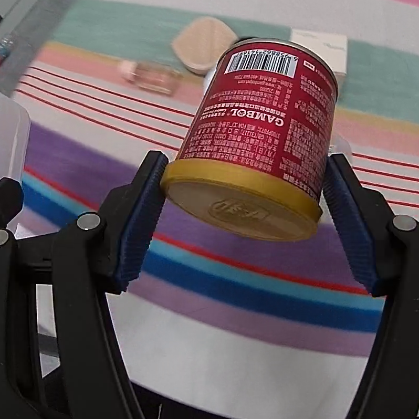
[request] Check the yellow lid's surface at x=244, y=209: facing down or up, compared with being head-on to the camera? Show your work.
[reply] Normal (right, down, forward): [-0.31, 0.91, -0.28]
Result: Down.
